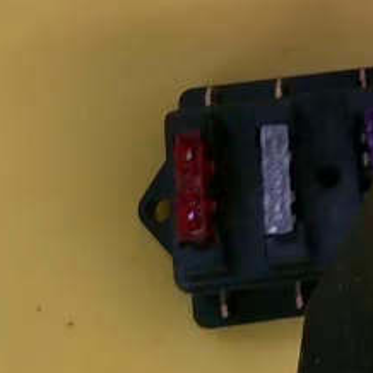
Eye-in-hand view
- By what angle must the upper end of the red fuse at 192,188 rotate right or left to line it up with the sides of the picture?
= Turn it 4° right
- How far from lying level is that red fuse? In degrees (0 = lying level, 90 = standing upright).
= 5°
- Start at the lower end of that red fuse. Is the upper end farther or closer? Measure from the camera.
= Farther
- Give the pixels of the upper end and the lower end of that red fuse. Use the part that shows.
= 189,132 and 196,245
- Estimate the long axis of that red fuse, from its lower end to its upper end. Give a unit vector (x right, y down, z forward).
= x=-0.07, y=-0.97, z=0.22
